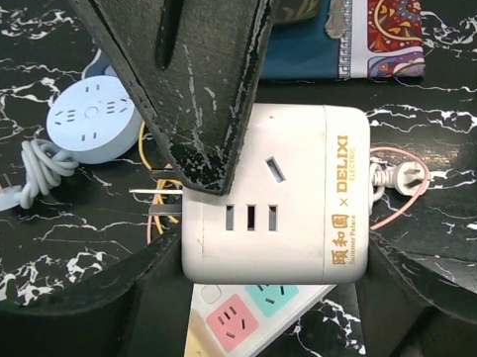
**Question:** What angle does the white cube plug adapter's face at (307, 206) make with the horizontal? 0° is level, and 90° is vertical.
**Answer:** 25°.

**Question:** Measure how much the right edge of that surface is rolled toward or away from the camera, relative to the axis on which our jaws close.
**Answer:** Away from the camera by 4°.

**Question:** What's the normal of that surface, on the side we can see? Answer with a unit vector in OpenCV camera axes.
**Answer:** [-0.04, -0.04, -1.00]

